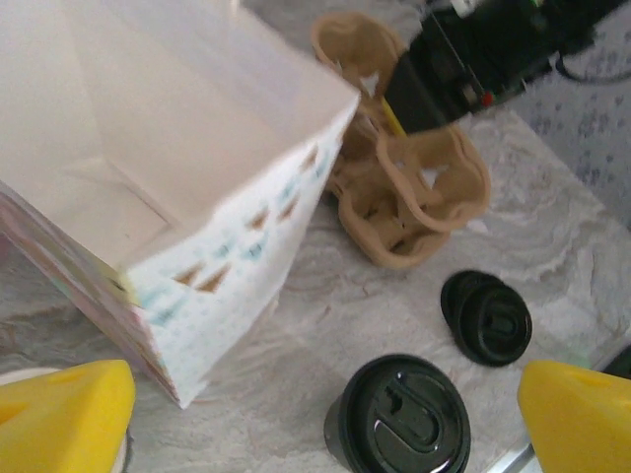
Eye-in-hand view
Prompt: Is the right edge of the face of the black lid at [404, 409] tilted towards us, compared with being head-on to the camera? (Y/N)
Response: N

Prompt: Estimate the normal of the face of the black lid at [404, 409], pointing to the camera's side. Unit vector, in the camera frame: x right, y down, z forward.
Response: [0.25, -0.45, -0.86]

